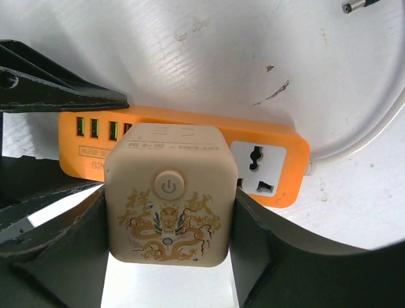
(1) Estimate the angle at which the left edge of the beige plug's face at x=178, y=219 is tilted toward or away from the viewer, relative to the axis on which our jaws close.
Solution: Away by 2°
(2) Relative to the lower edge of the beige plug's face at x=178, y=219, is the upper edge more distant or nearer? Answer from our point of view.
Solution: Nearer
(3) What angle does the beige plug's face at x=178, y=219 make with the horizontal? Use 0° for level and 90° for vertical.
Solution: 6°
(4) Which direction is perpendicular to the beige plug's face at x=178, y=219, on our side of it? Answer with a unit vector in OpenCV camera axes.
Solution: [0.07, 0.29, -0.96]
